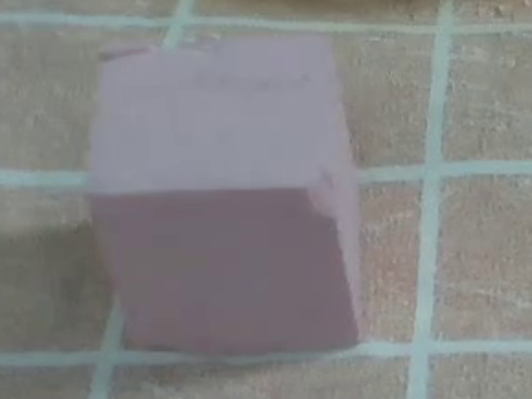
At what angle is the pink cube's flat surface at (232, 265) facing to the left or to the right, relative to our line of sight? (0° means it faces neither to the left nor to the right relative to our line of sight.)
Left by 7 degrees.

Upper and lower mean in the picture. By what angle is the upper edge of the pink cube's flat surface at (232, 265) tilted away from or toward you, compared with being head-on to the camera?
Toward by 45 degrees.

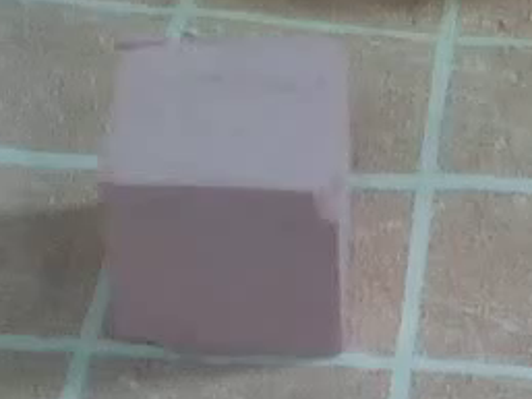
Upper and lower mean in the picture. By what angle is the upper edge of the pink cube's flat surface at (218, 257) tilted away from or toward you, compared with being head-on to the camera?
Toward by 44 degrees.

